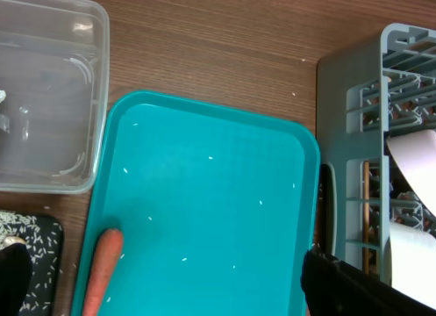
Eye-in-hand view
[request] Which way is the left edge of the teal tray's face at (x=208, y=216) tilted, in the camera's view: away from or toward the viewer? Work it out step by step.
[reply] Normal (right, down, forward): (0.36, -0.09, -0.93)
Result: toward
